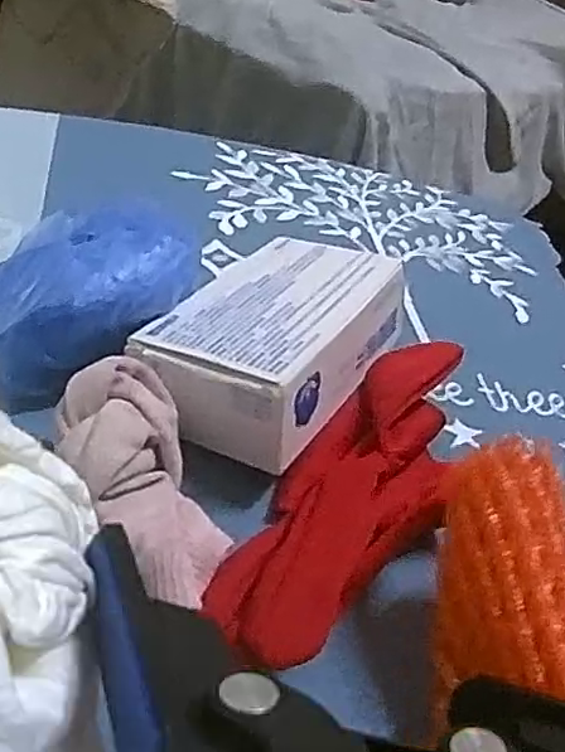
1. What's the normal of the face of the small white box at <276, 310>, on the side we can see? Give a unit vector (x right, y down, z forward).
x=0.05, y=-0.85, z=-0.52
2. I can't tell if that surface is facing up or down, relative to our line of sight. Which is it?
up
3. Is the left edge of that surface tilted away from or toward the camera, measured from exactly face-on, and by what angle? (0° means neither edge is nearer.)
4° toward the camera
